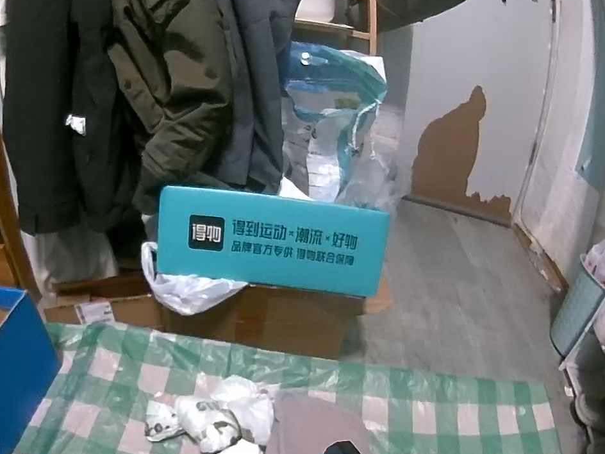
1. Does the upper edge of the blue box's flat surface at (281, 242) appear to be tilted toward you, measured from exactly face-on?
yes
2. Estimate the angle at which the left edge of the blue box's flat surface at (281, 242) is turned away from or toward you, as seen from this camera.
4 degrees toward me
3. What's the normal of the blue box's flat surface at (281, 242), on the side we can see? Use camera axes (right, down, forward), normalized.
(0.13, 0.21, -0.97)
